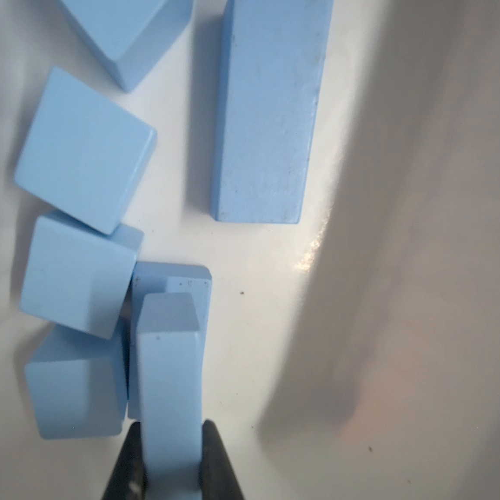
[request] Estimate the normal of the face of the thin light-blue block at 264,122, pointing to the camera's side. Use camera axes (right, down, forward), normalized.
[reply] x=0.24, y=0.21, z=-0.95
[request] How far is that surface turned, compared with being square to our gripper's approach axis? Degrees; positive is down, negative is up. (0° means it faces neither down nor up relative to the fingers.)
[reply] -11
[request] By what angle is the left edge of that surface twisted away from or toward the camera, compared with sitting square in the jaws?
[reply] 0°
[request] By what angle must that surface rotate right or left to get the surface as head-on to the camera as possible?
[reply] Turn it 16° left
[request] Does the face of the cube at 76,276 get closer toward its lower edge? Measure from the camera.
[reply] No
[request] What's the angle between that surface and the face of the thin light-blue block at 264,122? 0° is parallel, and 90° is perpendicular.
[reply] 2°
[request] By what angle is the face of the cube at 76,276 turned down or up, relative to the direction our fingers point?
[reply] 9° up
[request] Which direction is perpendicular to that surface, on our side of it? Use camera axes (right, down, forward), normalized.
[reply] x=0.25, y=0.25, z=-0.93
